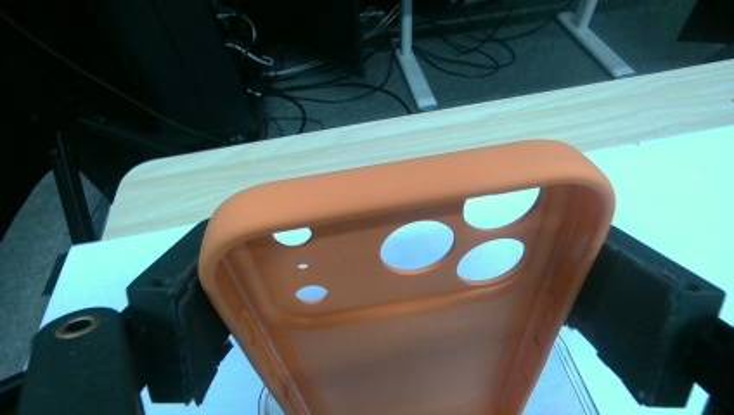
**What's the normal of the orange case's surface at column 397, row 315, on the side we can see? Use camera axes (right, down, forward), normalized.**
x=0.11, y=0.58, z=-0.81

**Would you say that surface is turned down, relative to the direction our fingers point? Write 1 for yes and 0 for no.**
1

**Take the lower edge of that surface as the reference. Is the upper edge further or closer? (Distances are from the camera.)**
closer

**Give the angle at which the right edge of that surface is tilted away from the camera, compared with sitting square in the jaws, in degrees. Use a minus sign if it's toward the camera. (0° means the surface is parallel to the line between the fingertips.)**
6

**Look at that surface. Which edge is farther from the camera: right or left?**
right

